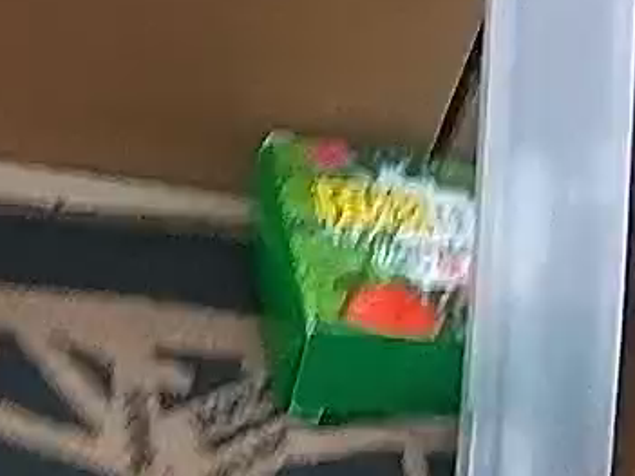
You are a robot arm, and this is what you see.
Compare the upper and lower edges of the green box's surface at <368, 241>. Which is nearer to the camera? Lower
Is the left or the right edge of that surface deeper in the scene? Right
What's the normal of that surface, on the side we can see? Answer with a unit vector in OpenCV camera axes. x=0.25, y=-0.77, z=-0.59
